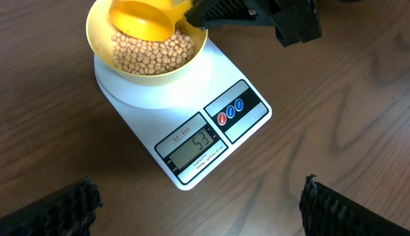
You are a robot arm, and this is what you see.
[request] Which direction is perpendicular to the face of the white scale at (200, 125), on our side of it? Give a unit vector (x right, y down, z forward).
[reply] x=0.19, y=-0.24, z=-0.95
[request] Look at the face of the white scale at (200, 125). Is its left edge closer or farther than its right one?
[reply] Closer
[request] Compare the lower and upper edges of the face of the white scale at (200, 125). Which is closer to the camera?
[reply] The lower edge
